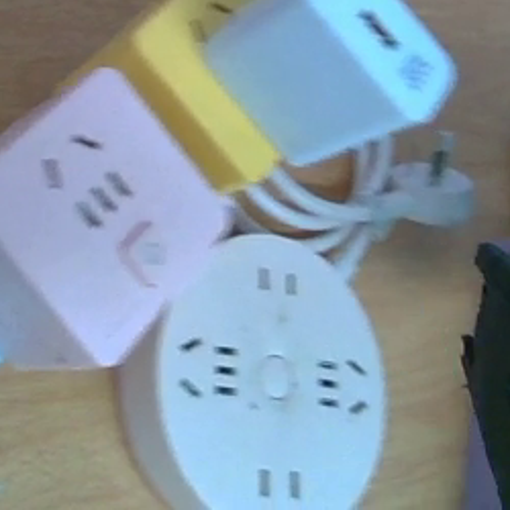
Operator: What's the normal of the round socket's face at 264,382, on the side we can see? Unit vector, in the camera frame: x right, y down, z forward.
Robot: x=0.60, y=-0.15, z=-0.78
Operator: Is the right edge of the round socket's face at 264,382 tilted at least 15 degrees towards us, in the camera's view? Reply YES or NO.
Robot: NO
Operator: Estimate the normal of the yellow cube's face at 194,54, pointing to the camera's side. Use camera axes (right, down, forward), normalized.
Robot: x=0.60, y=-0.16, z=-0.78
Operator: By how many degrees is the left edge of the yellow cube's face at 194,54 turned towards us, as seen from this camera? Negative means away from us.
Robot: 36
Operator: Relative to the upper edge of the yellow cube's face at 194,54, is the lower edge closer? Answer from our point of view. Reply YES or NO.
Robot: YES
